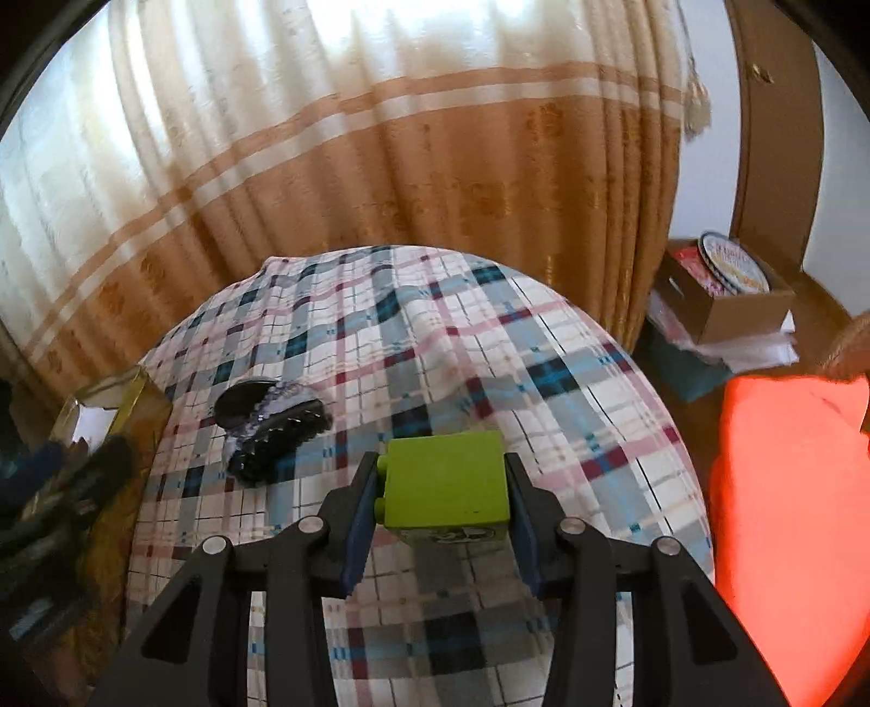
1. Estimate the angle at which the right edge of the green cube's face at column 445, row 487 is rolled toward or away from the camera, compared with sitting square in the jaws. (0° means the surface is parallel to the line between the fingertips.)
8° toward
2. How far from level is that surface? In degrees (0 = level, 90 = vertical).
6°
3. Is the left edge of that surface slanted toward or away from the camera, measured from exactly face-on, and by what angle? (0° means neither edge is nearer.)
7° away
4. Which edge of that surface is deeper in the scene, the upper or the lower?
Upper
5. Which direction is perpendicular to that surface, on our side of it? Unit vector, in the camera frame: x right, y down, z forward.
(-0.14, -0.68, -0.72)
